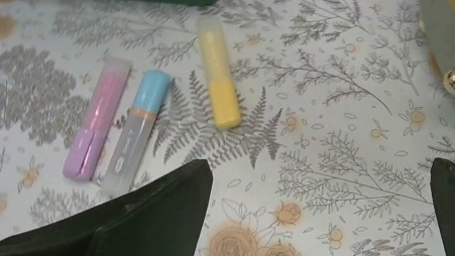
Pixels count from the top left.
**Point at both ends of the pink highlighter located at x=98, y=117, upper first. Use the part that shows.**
x=122, y=59 and x=73, y=179

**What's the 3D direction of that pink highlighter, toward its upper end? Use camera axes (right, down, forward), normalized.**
[0.25, -0.93, 0.28]

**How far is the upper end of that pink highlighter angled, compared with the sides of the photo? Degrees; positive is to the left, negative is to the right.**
-22

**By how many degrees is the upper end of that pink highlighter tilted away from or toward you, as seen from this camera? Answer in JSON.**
{"direction": "away", "degrees": 13}

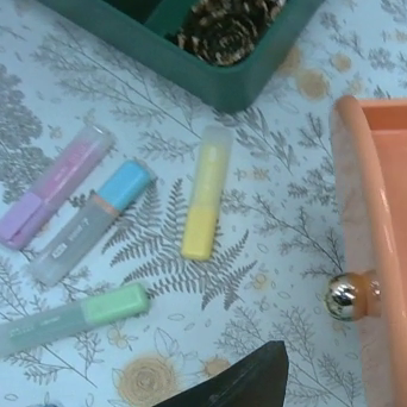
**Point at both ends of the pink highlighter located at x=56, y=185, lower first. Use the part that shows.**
x=4, y=244 and x=104, y=129

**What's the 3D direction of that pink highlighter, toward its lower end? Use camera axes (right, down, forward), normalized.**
[-0.57, 0.79, -0.23]

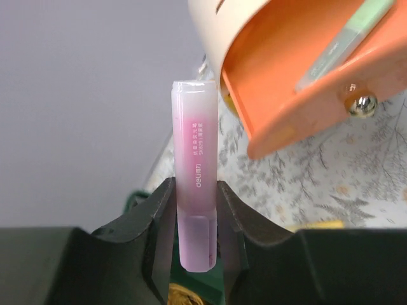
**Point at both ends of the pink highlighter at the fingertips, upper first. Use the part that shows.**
x=193, y=81 and x=198, y=272

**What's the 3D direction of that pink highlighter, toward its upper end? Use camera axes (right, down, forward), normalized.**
[-0.01, -0.95, -0.31]

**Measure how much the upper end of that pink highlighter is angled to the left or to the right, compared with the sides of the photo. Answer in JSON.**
{"direction": "left", "degrees": 1}

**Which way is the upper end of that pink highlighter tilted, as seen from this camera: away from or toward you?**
toward

